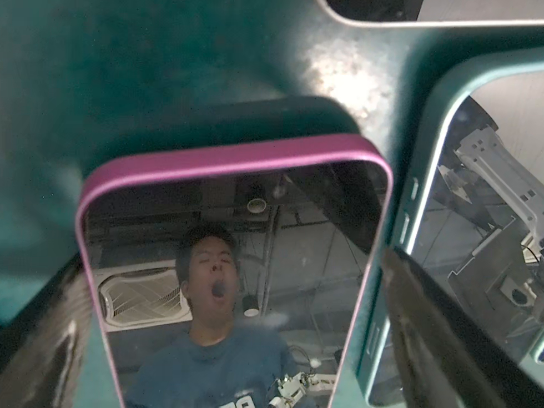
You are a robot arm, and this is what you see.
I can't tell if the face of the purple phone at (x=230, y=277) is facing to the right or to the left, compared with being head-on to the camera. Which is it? To the right
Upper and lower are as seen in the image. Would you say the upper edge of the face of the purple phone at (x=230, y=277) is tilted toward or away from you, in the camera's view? Toward me
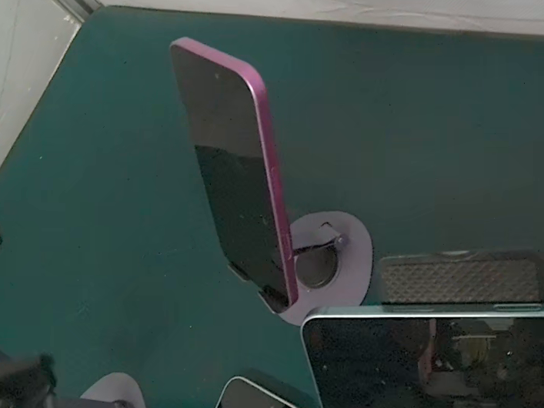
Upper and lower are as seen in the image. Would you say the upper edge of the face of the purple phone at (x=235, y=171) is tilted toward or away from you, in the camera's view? Toward me
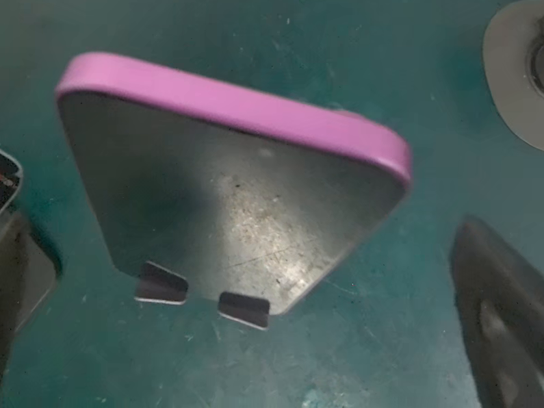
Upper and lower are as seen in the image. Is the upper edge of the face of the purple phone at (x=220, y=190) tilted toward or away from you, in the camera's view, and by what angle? Toward me by 70°
